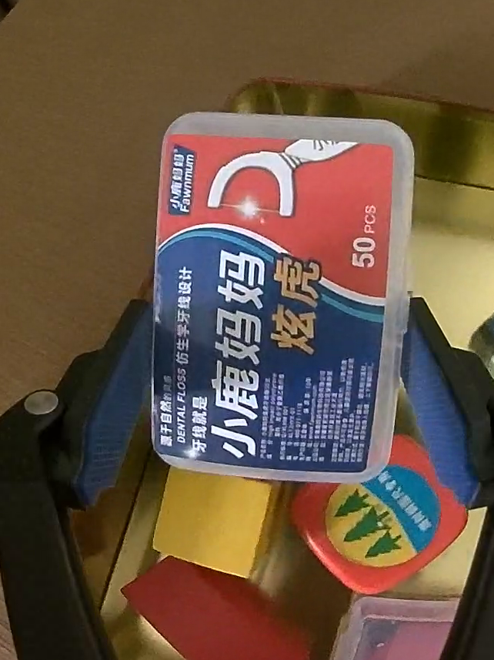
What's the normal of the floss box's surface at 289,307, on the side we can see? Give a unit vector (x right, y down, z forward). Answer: [-0.18, 0.12, -0.98]
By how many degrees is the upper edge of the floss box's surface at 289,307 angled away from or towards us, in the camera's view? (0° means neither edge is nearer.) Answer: Towards us by 5 degrees.
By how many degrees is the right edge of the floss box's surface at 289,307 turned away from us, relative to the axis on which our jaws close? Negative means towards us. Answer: -7
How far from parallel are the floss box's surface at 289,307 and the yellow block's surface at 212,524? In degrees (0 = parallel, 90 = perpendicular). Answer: 16 degrees.
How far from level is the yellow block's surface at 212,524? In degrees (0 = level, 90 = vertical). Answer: 4 degrees.
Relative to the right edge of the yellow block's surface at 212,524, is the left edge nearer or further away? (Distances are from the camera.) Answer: Further away.
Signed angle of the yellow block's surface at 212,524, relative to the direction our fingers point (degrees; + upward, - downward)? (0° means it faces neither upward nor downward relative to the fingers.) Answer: 41
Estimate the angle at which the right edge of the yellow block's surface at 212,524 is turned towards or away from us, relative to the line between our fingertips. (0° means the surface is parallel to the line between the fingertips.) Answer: Towards us by 12 degrees.
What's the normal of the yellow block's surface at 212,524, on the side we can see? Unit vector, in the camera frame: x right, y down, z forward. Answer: [-0.25, -0.15, -0.96]
